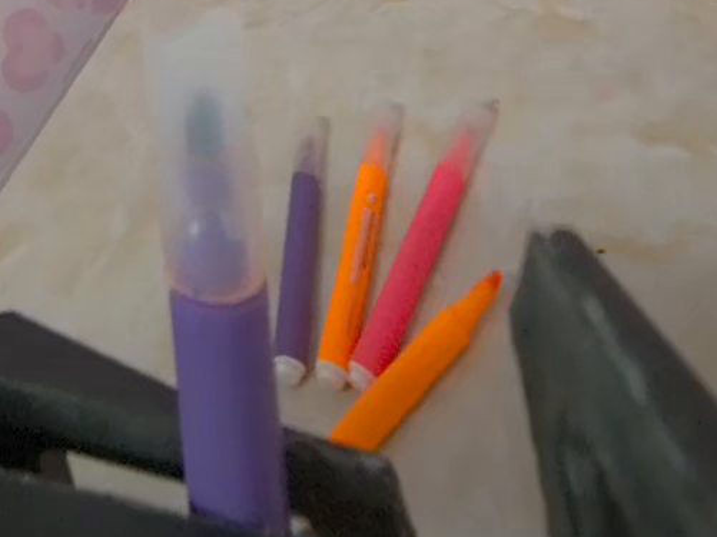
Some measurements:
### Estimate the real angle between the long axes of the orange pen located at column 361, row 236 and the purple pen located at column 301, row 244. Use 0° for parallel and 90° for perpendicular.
12 degrees

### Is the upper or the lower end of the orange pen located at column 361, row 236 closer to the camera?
lower

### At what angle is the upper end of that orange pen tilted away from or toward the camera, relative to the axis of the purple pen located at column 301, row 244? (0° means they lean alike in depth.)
6 degrees toward

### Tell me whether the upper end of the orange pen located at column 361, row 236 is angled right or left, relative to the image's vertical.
right

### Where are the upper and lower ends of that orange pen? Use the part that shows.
column 390, row 101 and column 330, row 385

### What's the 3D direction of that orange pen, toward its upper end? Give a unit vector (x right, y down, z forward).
[0.23, -0.82, 0.52]

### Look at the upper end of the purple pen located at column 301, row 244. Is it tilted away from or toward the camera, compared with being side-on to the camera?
away

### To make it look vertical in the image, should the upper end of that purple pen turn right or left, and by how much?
turn it 5 degrees left

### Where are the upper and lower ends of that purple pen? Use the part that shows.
column 312, row 116 and column 289, row 386

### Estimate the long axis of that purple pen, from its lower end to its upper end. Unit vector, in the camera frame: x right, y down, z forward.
[0.05, -0.79, 0.61]

